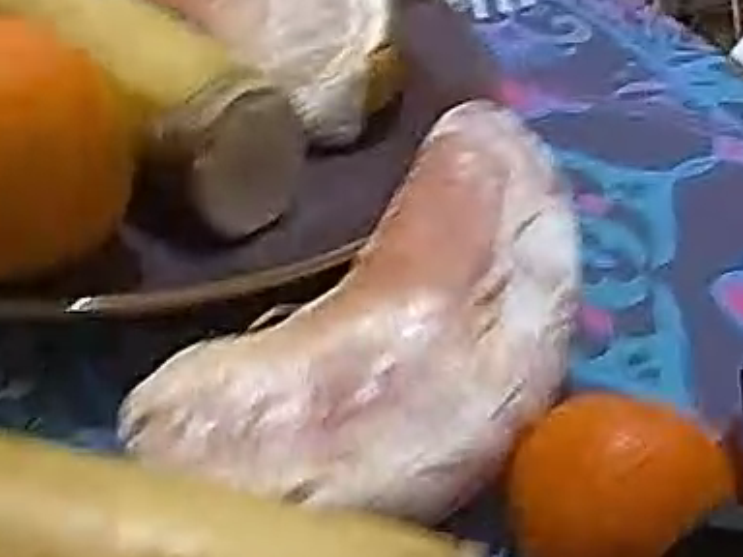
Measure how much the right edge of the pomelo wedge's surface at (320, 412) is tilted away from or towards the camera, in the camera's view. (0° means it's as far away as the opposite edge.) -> 4 degrees away from the camera
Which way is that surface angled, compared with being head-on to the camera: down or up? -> up
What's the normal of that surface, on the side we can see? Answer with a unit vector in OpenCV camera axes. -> [0.08, -0.66, -0.75]
